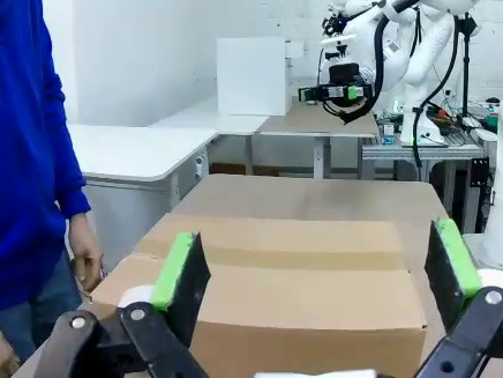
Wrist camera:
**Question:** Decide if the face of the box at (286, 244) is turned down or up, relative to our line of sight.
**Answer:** Up

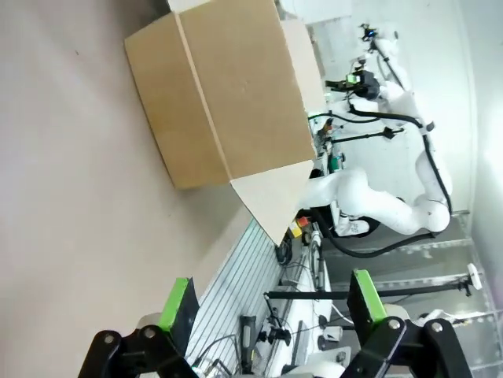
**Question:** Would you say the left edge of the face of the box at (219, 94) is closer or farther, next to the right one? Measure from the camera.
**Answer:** Farther

